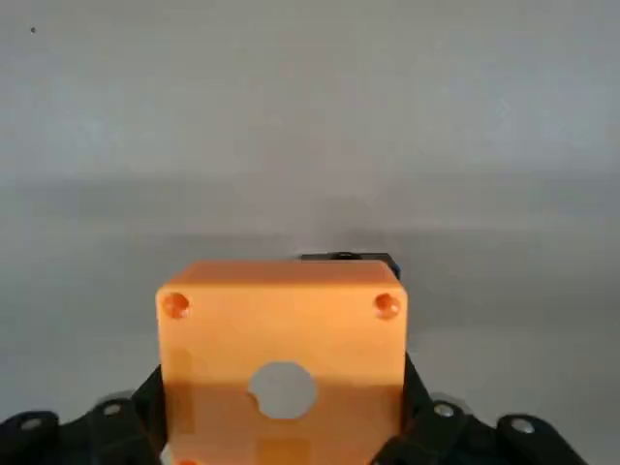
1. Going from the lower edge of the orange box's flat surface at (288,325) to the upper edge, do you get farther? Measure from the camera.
No.
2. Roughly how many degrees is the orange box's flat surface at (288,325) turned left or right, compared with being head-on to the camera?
4° left.
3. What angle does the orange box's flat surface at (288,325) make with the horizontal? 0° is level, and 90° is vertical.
6°.
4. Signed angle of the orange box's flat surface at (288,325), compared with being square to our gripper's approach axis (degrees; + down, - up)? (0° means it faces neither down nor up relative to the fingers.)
-1
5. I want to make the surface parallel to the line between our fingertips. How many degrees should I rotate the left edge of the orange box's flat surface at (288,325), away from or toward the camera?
Turn it 1° away from the camera.
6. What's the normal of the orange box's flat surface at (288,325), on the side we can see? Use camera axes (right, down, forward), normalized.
x=-0.01, y=0.09, z=-1.00
